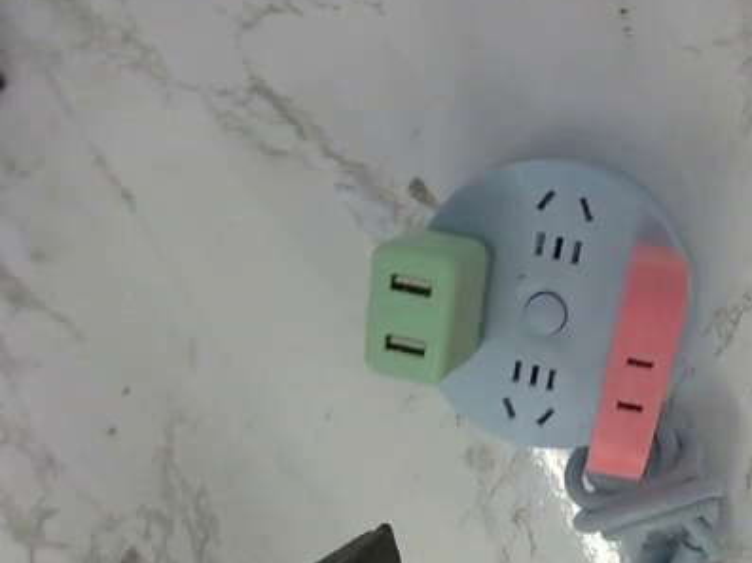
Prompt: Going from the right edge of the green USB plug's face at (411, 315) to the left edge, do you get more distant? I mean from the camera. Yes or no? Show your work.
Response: Normal (right, down, forward): x=-0.39, y=0.16, z=-0.91
Result: yes

